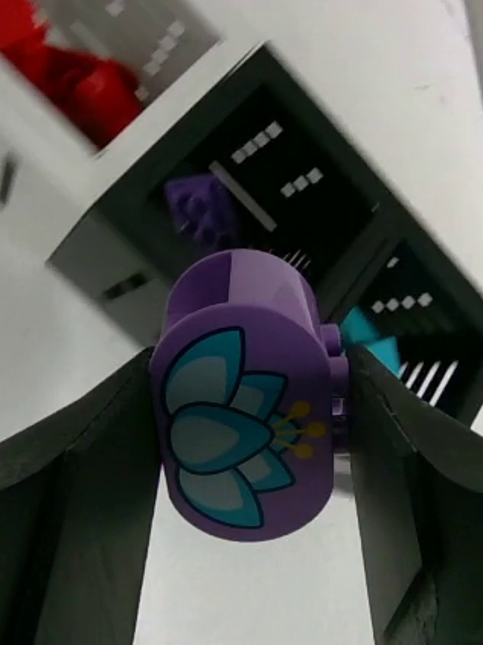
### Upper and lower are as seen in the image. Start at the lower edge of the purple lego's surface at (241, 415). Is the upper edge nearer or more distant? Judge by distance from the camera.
Nearer.

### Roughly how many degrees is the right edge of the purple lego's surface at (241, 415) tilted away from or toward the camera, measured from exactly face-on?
Toward by 5 degrees.

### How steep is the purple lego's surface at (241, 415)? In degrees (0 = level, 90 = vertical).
37 degrees.

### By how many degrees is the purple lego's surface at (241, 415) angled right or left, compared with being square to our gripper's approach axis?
Left by 1 degree.

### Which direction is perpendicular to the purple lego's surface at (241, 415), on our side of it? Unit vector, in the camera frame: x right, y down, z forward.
x=-0.08, y=0.33, z=-0.94

